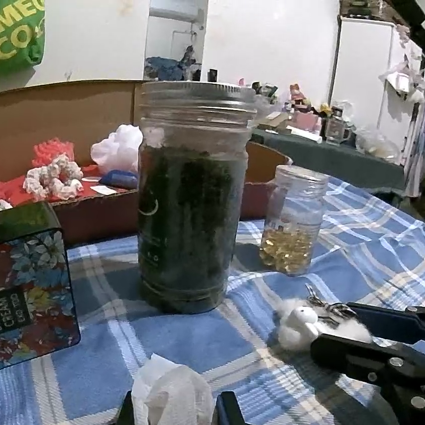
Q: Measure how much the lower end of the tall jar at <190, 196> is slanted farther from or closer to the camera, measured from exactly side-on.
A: farther by 20°
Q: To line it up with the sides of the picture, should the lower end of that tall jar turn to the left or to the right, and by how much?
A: turn it right by 4°
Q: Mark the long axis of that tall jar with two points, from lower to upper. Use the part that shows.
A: <182, 314> and <197, 81>
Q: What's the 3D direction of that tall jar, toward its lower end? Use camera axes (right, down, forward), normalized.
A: [-0.10, 0.94, 0.33]
